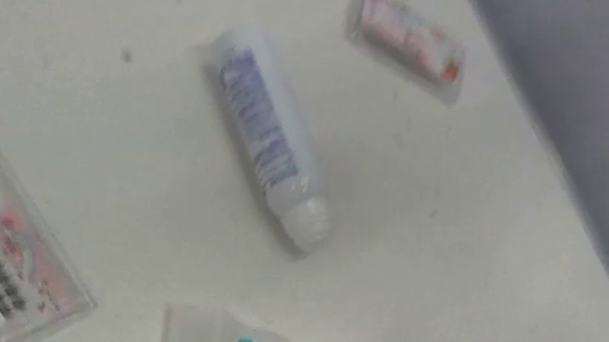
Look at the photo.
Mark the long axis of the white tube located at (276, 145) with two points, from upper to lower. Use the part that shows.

(227, 31) and (319, 247)

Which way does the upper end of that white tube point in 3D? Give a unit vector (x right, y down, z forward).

x=-0.39, y=-0.88, z=0.27

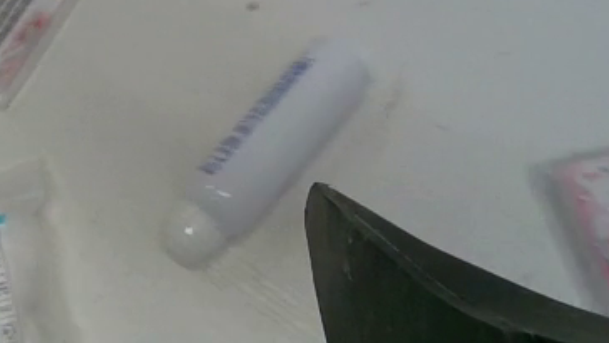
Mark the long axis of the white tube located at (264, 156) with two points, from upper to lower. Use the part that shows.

(355, 48) and (176, 261)

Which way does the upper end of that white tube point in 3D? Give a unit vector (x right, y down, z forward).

x=0.61, y=-0.75, z=0.25

